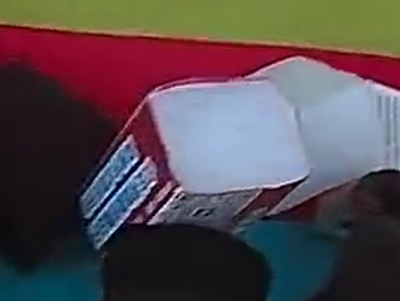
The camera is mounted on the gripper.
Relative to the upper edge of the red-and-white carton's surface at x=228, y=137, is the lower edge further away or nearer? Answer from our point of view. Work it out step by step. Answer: Normal (right, down, forward): (0.38, -0.41, -0.83)
Result: Nearer
